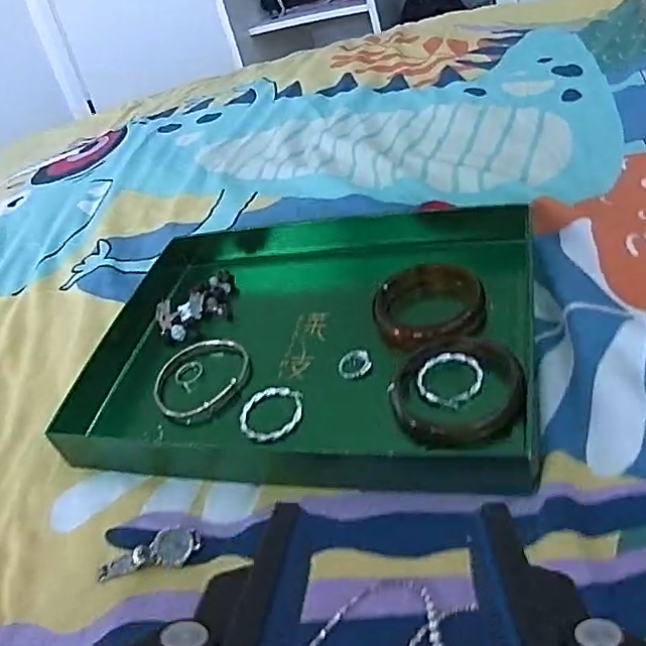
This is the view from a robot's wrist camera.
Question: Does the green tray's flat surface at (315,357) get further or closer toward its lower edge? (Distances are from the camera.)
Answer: closer

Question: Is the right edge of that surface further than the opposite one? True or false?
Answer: false

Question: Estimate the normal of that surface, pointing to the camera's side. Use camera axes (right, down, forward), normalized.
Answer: (-0.27, -0.74, -0.62)

